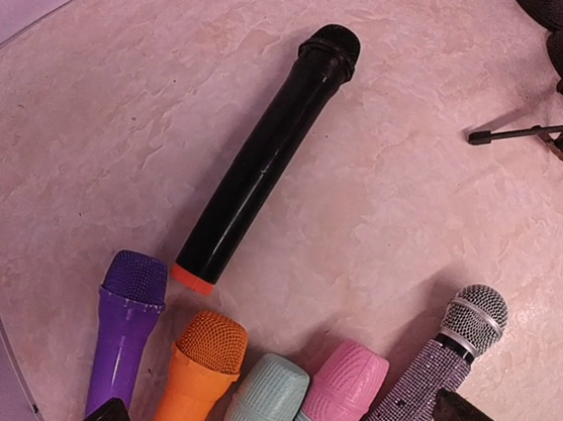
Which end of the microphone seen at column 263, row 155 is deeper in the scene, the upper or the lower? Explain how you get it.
Ends: lower column 187, row 286; upper column 346, row 28
Axis, upper to lower (right, down, forward): x=-0.49, y=0.85, z=-0.17
Result: The upper end
